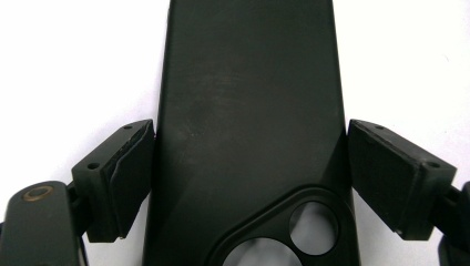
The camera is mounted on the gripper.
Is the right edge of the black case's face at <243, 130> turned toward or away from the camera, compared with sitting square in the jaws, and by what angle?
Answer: 2 deg away
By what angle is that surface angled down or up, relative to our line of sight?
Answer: 14 deg up
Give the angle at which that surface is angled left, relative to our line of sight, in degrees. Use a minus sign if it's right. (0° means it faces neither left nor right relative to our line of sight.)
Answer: -4
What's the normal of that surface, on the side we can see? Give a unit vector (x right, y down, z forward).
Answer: (0.03, -0.23, -0.97)
